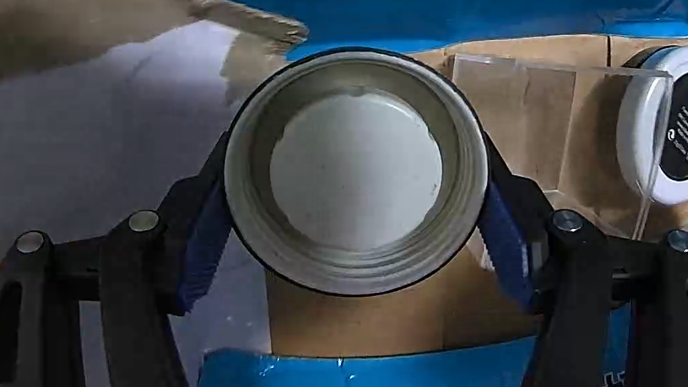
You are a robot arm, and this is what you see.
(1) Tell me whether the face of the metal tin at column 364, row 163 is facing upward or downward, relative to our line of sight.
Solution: Downward
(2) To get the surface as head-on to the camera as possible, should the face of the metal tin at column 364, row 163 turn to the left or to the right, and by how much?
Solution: 0°
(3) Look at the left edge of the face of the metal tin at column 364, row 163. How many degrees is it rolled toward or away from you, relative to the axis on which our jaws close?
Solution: 3° away from me
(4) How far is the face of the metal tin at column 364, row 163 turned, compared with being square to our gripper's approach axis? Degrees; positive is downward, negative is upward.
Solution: -24
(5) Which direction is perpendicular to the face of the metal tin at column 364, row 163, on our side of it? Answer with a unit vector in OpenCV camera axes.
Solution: (-0.05, 0.25, -0.97)
